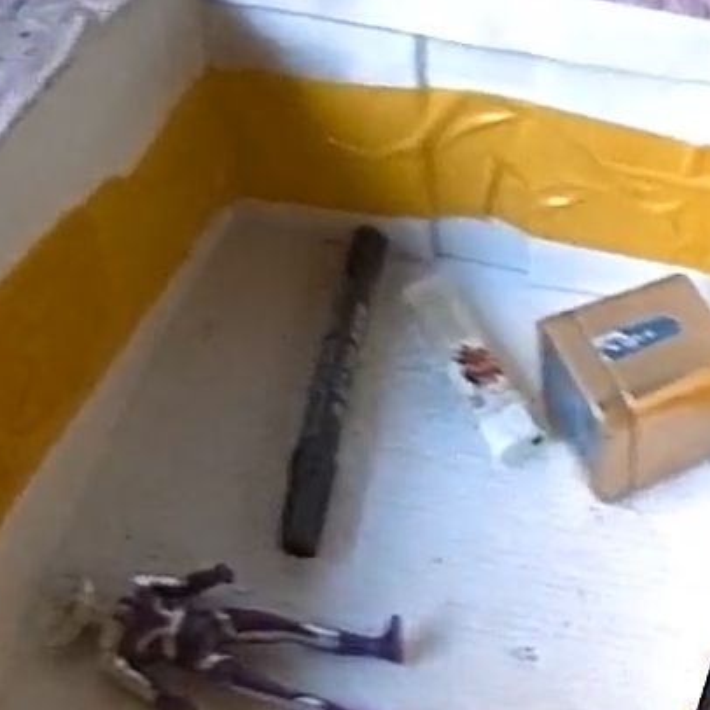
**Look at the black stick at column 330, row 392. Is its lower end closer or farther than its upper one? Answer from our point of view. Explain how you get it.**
Ends: lower column 296, row 558; upper column 373, row 227
Axis, upper to lower (right, down, forward): [-0.20, 0.75, -0.63]
Result: Closer

